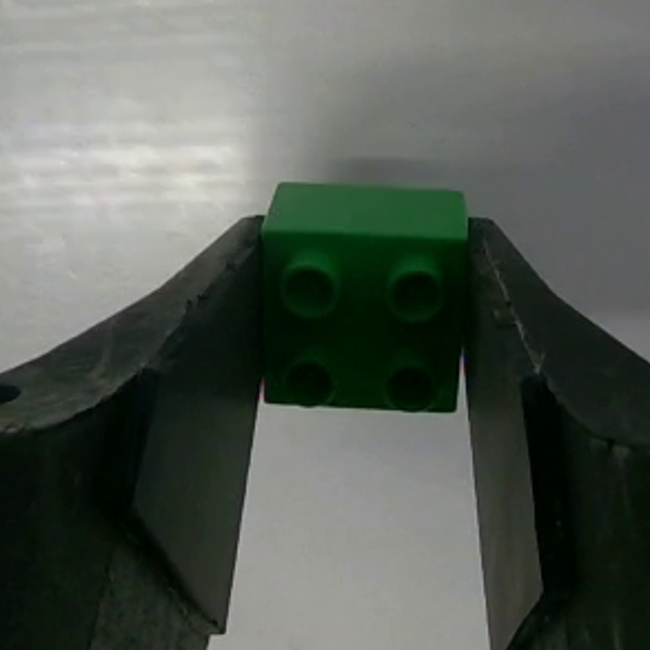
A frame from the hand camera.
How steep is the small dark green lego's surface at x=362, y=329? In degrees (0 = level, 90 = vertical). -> 3°.
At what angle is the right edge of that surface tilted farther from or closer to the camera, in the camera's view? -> 4° closer to the camera.
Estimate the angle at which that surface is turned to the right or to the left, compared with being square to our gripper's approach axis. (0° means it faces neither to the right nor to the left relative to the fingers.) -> 1° to the left.
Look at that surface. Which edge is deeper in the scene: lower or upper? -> The lower edge.
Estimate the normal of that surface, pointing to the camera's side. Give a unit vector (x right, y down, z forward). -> [-0.10, 0.44, -0.89]
